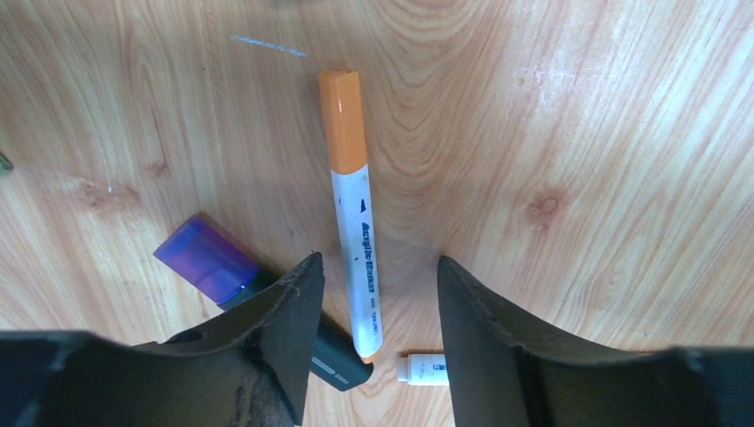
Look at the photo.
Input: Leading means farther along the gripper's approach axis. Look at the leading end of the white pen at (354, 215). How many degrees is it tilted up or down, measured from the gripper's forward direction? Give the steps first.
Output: Ends: upper (336, 70); lower (372, 360)
Axis, lower to upper (right, down, forward): [-0.08, -0.87, -0.50]
Fingers: [0.01, -0.77, 0.64]
Result: Up by 69°.
